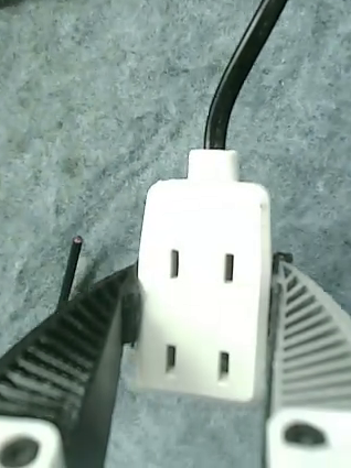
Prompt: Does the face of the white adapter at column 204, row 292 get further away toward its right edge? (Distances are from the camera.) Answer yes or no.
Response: No.

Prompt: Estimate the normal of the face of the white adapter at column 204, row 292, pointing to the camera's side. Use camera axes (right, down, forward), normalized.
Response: (-0.23, -0.06, -0.97)

